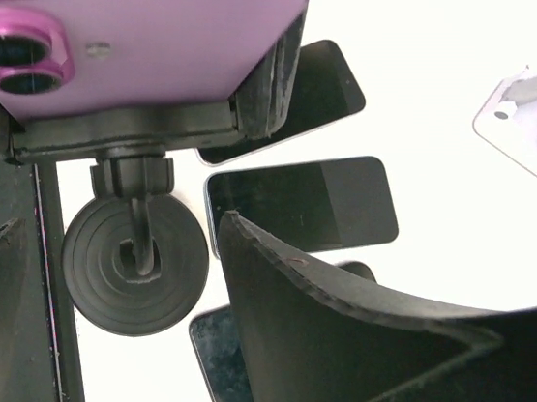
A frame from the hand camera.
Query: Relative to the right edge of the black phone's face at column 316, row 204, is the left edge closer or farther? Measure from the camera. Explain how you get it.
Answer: Normal (right, down, forward): (0.32, -0.14, -0.94)
Result: closer
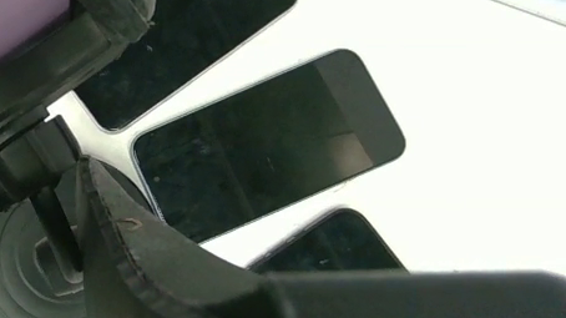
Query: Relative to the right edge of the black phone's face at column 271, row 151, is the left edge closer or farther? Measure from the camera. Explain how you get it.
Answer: Normal (right, down, forward): (0.31, -0.09, -0.95)
Result: closer
